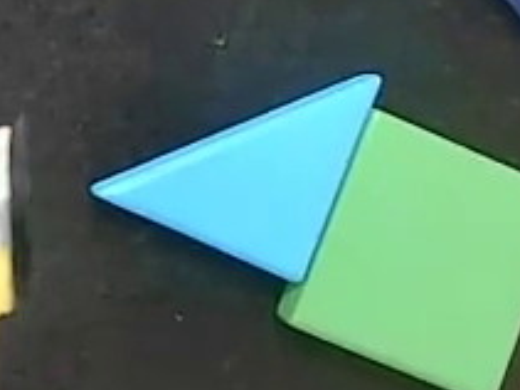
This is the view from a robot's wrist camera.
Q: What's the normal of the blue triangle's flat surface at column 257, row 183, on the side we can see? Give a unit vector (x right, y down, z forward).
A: x=0.28, y=0.12, z=-0.95
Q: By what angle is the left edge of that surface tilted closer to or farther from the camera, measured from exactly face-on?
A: Closer to the camera by 17 deg.
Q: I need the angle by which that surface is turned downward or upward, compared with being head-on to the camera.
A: Downward by 7 deg.
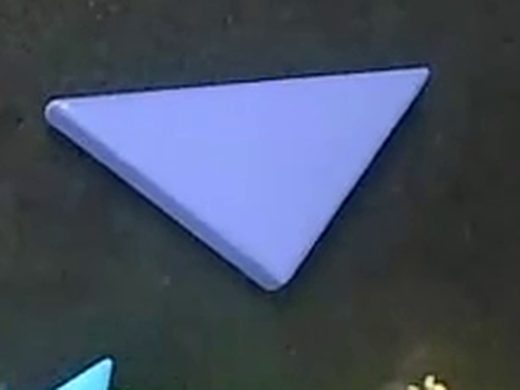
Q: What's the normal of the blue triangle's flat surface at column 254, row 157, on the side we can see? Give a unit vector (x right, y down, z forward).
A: x=0.30, y=-0.24, z=-0.92
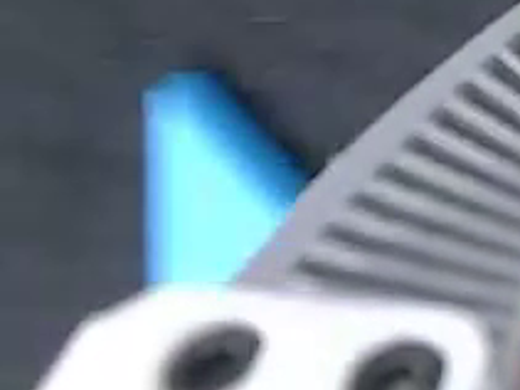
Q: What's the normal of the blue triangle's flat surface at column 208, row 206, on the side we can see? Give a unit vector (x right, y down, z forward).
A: x=-0.44, y=0.53, z=-0.73
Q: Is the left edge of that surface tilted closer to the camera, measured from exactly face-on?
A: No.
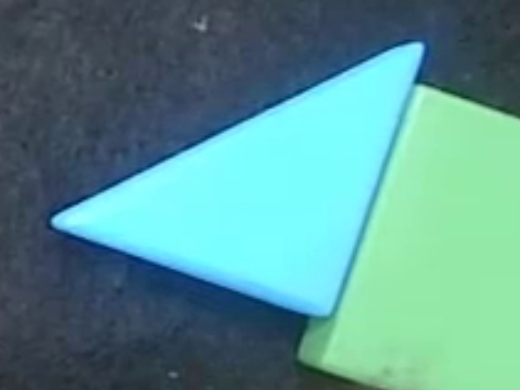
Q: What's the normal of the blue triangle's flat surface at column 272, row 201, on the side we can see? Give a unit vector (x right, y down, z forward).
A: x=0.34, y=0.00, z=-0.94
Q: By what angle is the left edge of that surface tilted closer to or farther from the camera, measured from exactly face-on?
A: Closer to the camera by 21 deg.
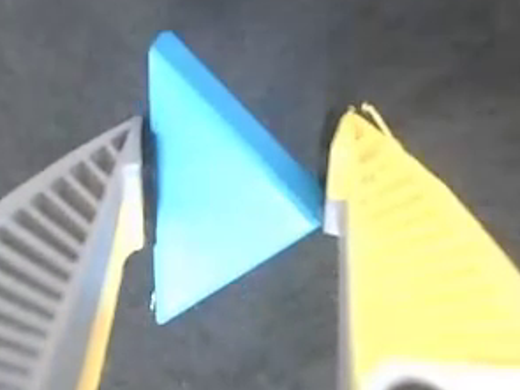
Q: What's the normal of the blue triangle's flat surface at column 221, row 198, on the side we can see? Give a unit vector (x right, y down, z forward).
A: x=-0.18, y=0.48, z=-0.86
